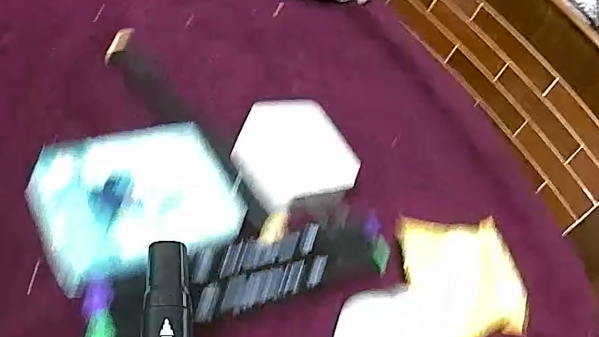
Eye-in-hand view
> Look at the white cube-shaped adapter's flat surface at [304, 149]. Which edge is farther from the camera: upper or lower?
upper
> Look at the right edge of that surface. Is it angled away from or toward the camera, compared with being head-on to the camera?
away
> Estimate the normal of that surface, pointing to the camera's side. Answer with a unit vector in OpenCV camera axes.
(0.43, -0.64, -0.64)
